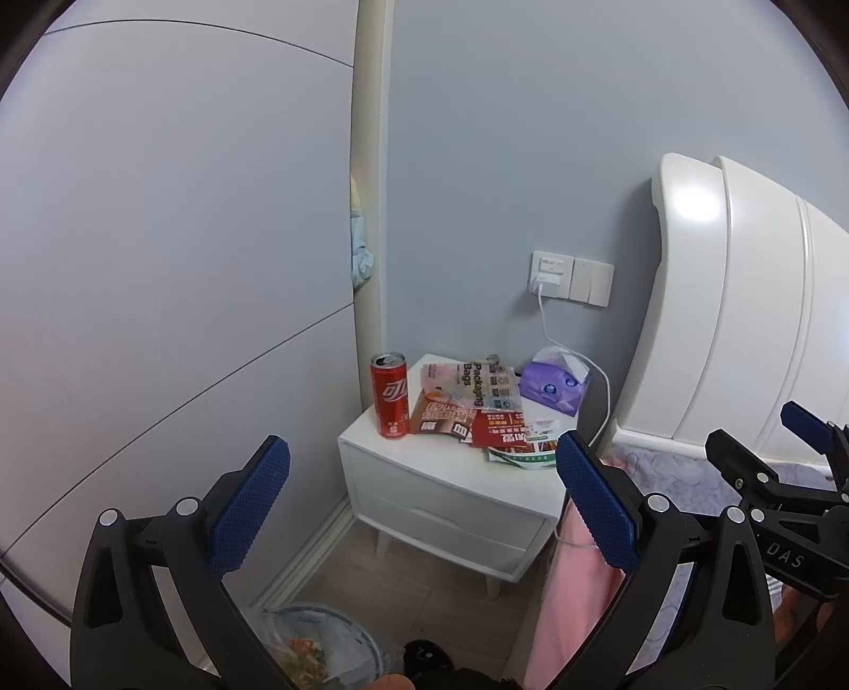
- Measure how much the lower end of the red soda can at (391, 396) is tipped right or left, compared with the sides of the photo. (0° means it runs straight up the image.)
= right by 4°
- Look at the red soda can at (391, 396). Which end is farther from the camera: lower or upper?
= the lower end
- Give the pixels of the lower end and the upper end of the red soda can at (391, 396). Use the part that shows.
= (394, 439) and (388, 353)
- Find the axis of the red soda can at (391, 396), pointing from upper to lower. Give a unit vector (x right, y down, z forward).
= x=0.00, y=0.91, z=0.41
